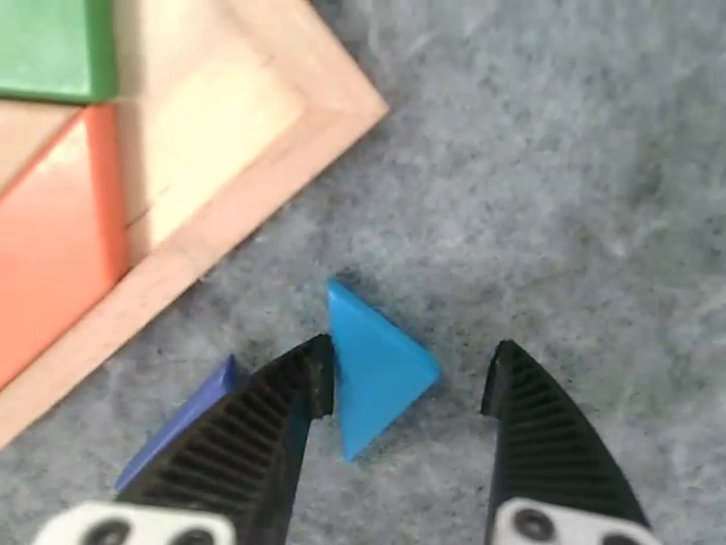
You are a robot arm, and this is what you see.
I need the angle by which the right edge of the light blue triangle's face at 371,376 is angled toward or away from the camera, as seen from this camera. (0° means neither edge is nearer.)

0°

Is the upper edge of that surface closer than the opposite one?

yes

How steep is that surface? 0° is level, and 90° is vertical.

4°

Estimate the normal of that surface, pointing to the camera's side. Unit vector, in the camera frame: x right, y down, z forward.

x=-0.02, y=0.38, z=-0.93

